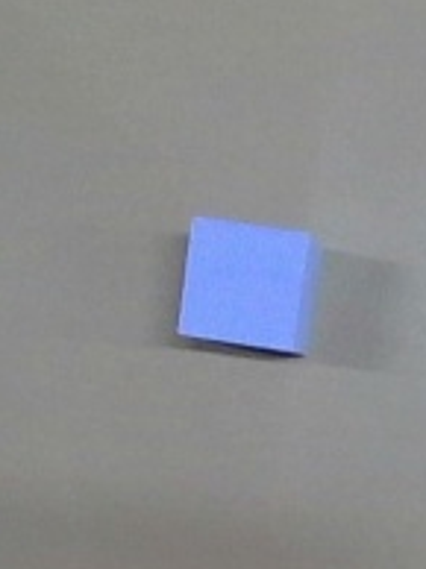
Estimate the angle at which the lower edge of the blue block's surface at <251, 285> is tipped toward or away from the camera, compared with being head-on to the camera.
Toward by 4°.

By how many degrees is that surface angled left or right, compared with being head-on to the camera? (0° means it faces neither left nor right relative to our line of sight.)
Left by 8°.

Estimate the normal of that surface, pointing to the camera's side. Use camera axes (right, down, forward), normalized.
x=-0.17, y=-0.07, z=-0.98

